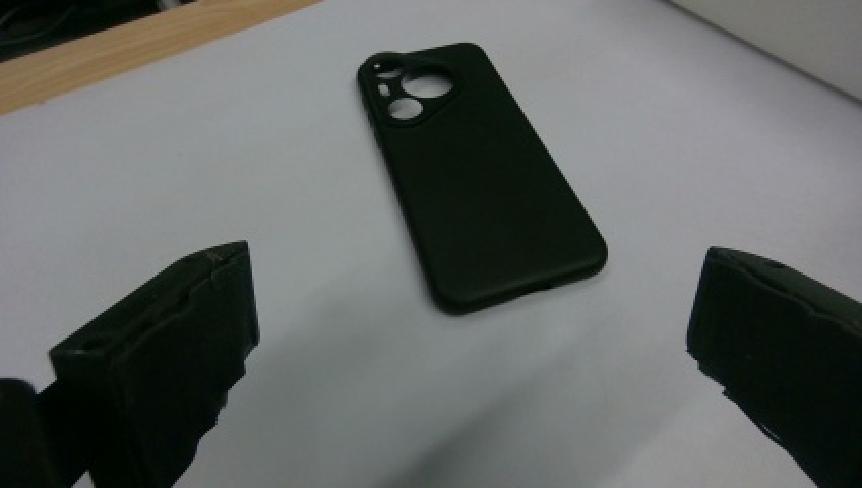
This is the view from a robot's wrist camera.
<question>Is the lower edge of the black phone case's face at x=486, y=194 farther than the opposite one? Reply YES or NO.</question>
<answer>NO</answer>
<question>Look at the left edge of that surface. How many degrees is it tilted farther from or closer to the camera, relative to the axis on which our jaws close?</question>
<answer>0 degrees</answer>
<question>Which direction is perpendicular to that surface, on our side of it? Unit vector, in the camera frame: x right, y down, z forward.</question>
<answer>x=-0.01, y=-0.53, z=-0.85</answer>
